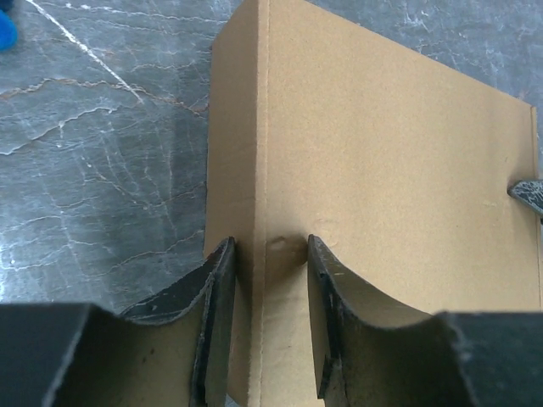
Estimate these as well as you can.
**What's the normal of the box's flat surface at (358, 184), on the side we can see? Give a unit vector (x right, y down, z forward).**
[0.50, -0.06, -0.86]

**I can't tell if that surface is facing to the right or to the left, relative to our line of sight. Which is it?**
To the right

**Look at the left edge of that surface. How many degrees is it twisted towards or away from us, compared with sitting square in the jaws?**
Towards us by 31°

